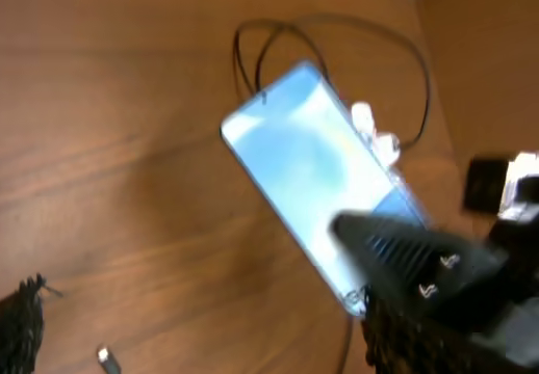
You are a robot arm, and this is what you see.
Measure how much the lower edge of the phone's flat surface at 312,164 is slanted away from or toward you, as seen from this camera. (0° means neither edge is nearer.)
Away from me by 3°.
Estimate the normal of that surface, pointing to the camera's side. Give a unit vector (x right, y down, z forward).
x=0.05, y=0.11, z=-0.99
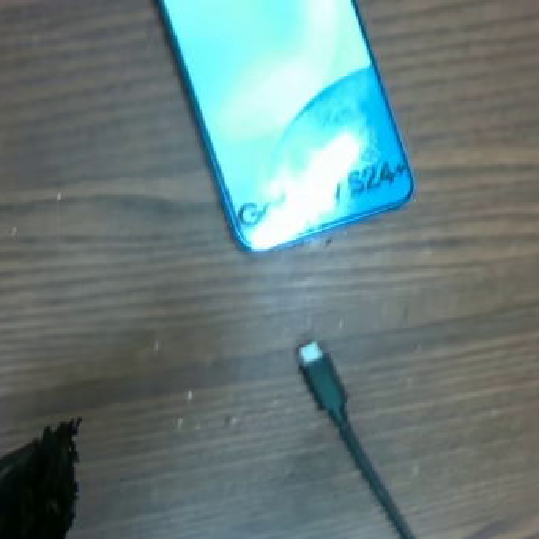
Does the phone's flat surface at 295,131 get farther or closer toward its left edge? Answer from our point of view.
Closer.
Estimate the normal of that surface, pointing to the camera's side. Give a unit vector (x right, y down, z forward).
x=0.09, y=-0.07, z=-0.99
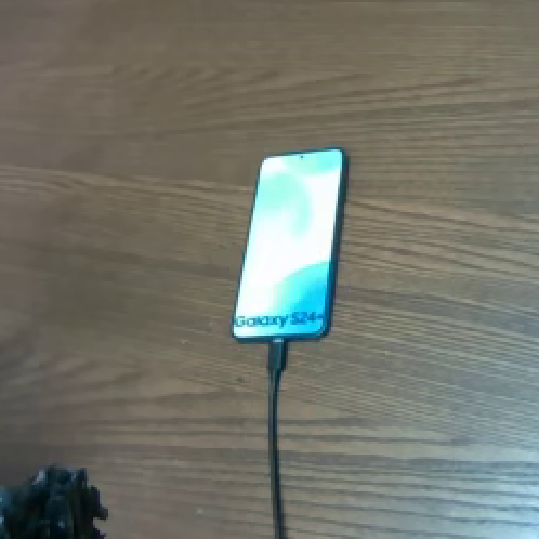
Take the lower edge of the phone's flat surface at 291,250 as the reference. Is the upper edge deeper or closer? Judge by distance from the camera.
Deeper.
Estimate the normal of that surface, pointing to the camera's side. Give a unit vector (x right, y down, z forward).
x=-0.47, y=-0.40, z=-0.79
